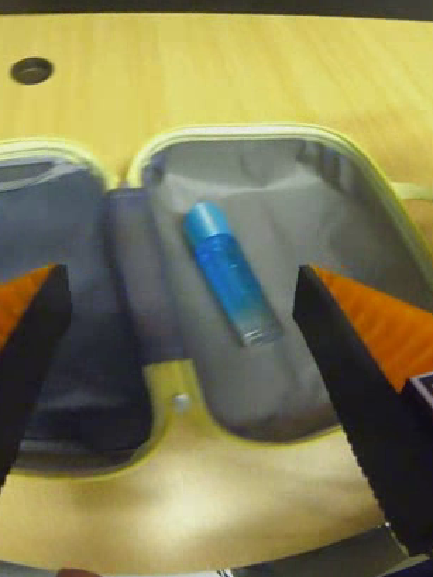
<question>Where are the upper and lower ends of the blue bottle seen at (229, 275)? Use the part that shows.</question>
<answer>(194, 205) and (264, 344)</answer>
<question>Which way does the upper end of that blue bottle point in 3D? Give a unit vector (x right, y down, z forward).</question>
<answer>[-0.37, -0.91, 0.20]</answer>
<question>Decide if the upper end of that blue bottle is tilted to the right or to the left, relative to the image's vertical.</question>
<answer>left</answer>
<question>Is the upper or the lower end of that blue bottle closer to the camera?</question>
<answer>lower</answer>
